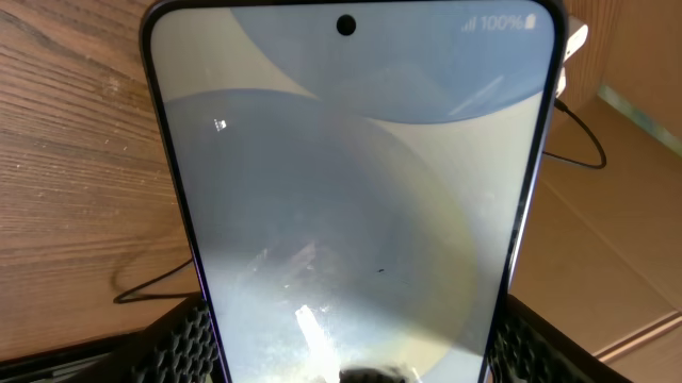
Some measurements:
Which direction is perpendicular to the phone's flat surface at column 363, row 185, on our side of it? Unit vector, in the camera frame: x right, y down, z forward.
[-0.04, 0.42, -0.91]
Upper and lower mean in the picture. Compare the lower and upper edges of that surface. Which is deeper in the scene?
lower
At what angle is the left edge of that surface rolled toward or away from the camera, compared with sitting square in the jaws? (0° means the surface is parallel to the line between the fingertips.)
2° away
